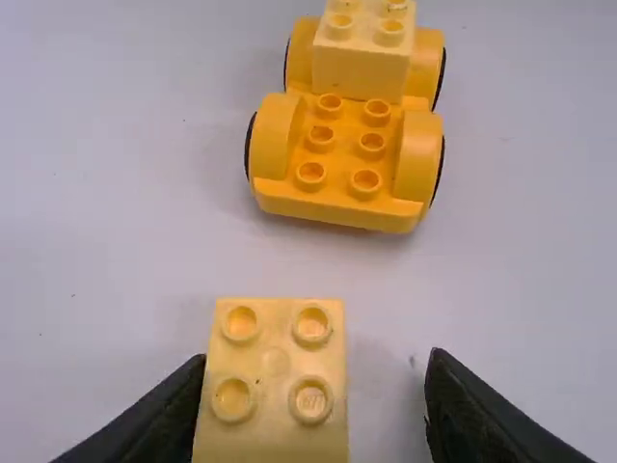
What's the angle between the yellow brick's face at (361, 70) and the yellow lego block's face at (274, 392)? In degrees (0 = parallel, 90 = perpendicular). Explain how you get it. Normal (right, down, forward): x=-0.19, y=0.78, z=-0.60
Other normal: x=0.03, y=-0.53, z=-0.85
Result: 85°
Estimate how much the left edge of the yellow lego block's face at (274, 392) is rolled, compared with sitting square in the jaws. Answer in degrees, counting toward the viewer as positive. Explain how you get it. Normal (right, down, forward): x=0.03, y=-0.53, z=-0.85
Line between the fingertips: x=1.00, y=-0.01, z=-0.03
Result: 3
